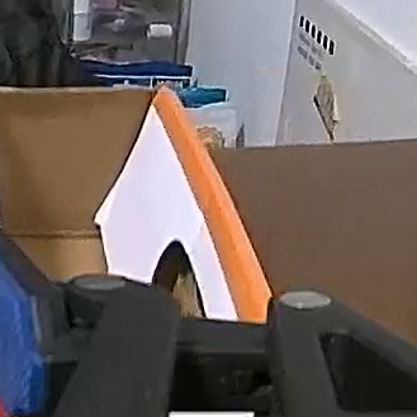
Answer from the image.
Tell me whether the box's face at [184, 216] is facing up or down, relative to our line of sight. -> Up
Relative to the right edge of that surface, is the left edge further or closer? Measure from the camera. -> Further
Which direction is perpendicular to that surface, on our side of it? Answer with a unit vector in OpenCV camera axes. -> [-0.88, -0.25, -0.40]
